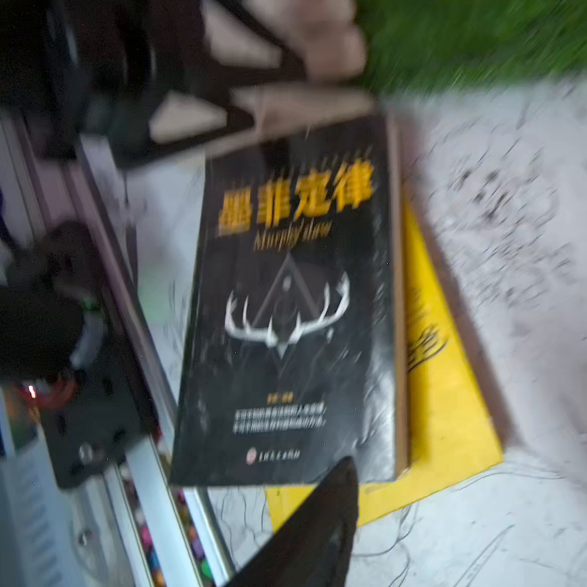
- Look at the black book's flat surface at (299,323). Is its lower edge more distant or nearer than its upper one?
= Nearer
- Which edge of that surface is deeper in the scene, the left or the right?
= The left edge
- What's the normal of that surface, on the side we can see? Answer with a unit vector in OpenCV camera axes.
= (-0.62, -0.22, -0.75)
